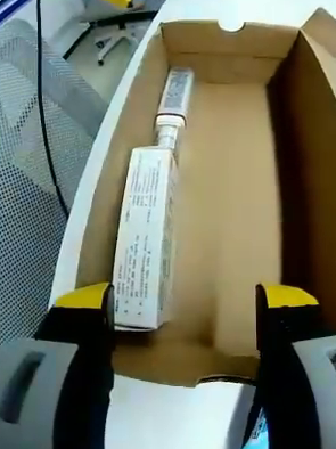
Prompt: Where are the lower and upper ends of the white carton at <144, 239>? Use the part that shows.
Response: <138, 330> and <154, 147>

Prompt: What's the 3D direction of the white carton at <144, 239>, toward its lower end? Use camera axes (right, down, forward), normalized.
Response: (-0.07, 0.97, -0.25)

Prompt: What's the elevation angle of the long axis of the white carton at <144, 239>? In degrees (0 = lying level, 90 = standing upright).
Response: 3°.

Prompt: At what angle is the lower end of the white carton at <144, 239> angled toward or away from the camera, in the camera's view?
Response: Toward the camera by 12°.

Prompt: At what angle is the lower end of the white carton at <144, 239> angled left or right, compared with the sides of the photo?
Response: Left by 5°.

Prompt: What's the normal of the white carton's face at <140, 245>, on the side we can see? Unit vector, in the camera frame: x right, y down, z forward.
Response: (-0.10, -0.27, -0.96)

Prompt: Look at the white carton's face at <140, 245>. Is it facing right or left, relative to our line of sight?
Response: Left.

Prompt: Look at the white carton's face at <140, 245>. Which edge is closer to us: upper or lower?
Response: The lower edge.

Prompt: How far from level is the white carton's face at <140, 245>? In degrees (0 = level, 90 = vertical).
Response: 4°.

